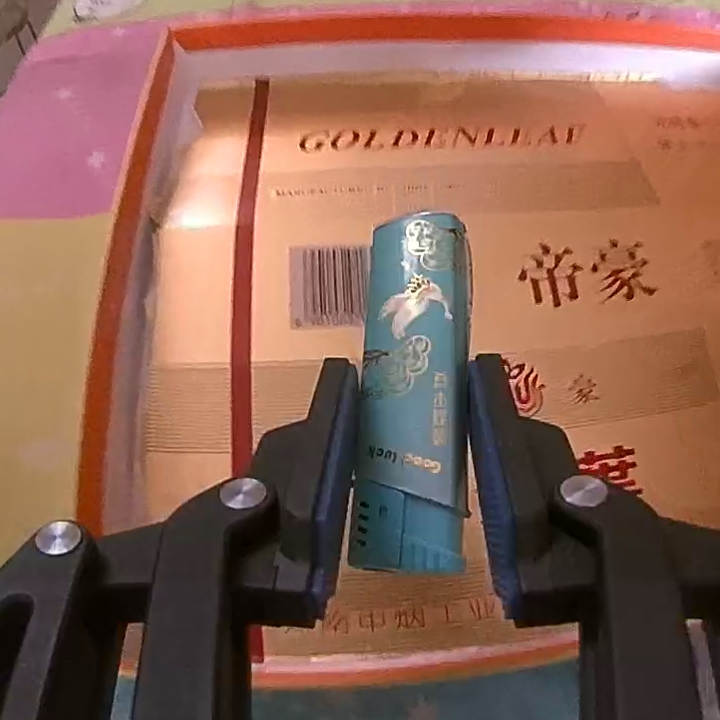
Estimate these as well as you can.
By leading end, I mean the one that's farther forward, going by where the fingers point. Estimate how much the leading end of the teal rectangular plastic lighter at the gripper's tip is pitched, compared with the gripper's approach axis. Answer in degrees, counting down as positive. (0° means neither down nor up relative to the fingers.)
-41
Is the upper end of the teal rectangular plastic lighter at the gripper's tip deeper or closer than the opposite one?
deeper
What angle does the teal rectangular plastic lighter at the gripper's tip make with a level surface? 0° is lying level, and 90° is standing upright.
5°
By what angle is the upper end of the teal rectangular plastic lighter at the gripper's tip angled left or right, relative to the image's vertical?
2° right
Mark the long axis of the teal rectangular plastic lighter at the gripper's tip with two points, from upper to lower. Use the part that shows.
[420, 212] and [407, 571]
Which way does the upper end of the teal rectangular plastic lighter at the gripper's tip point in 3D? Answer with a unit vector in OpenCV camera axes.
(0.07, -0.94, 0.34)
